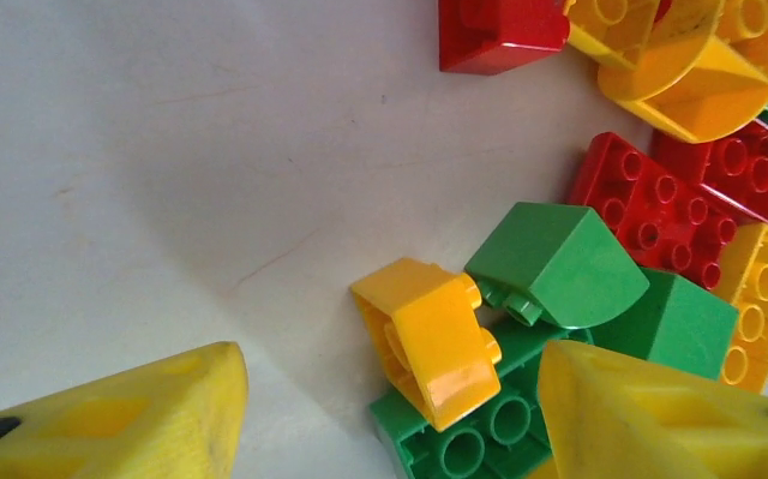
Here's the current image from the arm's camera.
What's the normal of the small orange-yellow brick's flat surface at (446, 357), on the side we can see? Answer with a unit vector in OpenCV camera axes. [0.36, 0.10, -0.93]
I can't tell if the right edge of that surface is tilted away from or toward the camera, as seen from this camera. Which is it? away
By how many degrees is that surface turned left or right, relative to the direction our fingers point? right by 24 degrees
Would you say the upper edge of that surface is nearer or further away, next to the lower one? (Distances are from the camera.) nearer
